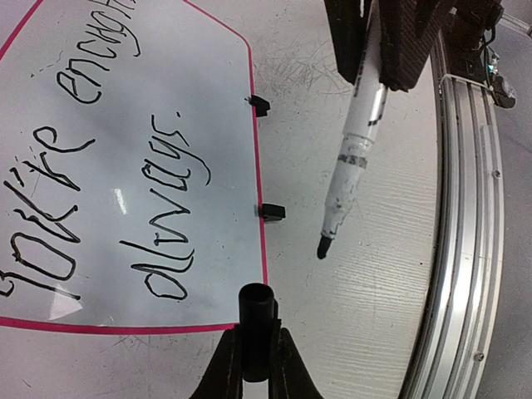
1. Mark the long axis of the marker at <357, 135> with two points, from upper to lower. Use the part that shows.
<381, 8> and <322, 259>
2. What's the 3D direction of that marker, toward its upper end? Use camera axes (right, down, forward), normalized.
(0.25, -0.96, -0.14)
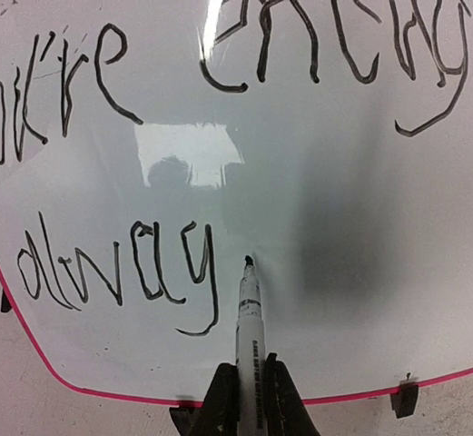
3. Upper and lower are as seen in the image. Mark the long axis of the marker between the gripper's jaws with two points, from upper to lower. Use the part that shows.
<249, 256> and <251, 435>
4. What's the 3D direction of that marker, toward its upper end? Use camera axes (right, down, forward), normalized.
(0.03, -0.45, 0.89)
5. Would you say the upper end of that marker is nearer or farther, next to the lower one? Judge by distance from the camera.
farther
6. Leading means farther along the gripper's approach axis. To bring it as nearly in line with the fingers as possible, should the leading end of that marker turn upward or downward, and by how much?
0°
